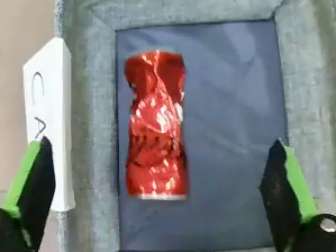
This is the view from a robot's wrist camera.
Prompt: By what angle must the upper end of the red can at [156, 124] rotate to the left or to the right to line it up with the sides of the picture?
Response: Turn it 1 degree left

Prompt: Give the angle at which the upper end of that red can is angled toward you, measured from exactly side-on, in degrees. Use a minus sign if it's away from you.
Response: -8

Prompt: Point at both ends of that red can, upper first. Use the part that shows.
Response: [156, 50] and [155, 198]

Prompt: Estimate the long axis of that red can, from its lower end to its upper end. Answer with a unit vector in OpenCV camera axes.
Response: [0.00, -0.99, 0.12]

